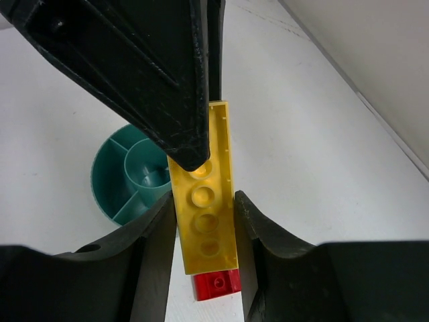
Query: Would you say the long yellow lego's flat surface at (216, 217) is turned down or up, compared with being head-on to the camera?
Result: Down
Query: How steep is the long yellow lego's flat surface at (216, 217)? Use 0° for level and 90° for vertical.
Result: 40 degrees
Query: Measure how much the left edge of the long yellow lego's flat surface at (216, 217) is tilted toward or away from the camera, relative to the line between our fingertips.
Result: 7 degrees toward the camera
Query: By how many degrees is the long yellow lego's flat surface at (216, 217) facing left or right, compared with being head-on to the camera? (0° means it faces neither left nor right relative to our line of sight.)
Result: 8 degrees right
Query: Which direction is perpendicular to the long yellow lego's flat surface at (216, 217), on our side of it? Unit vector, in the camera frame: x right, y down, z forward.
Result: x=0.11, y=0.26, z=-0.96
